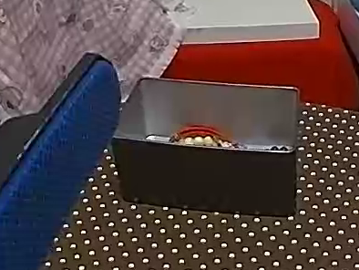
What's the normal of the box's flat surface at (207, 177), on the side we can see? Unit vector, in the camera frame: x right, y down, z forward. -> [-0.21, 0.59, -0.78]
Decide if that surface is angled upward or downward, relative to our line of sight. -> down
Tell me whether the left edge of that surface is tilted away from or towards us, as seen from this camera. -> away
